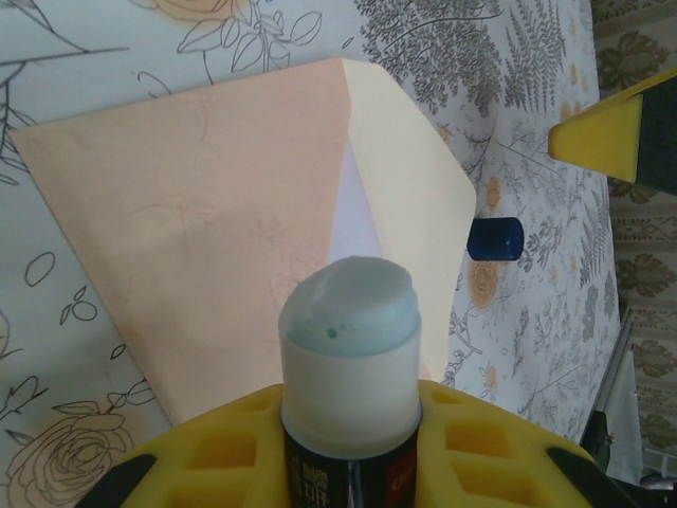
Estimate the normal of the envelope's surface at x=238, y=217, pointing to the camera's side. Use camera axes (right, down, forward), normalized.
[0.70, 0.01, -0.71]

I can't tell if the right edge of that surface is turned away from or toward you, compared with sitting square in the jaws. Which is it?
Away.

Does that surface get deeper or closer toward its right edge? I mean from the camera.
Deeper.

